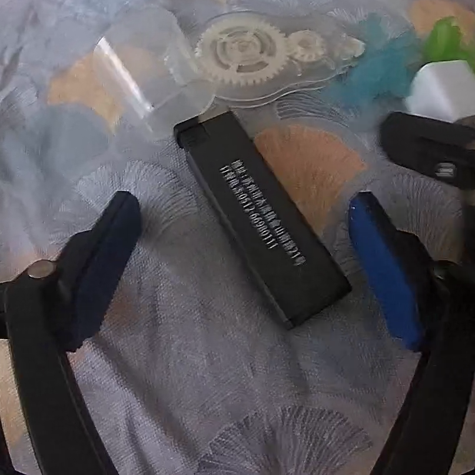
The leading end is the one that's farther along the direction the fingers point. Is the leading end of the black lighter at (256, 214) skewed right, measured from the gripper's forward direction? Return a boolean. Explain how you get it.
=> Ends: upper (197, 112); lower (317, 313)
Axis, lower to upper (right, down, forward): (-0.46, -0.85, 0.25)
Fingers: (0.00, -0.60, 0.80)
Result: false
